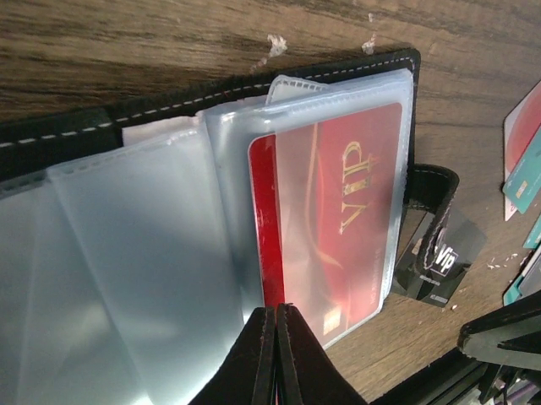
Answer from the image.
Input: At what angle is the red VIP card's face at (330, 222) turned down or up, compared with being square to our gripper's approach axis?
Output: down by 1 deg
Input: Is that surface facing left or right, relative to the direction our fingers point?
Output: right
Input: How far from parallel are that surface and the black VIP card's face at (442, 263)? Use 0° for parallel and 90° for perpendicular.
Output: 3 deg
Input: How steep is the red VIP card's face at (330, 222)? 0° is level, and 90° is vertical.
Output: 3 deg
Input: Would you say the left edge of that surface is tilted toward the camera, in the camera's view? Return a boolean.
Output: true
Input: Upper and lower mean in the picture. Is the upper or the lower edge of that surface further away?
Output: lower
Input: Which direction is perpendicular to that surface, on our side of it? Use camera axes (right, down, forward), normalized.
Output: (0.57, 0.35, -0.74)
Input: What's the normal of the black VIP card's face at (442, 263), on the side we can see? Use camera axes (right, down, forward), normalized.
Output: (0.53, 0.37, -0.77)
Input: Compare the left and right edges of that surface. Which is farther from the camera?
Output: right
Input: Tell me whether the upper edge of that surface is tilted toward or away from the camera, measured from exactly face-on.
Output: toward
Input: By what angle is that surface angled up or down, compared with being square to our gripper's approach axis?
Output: down by 2 deg
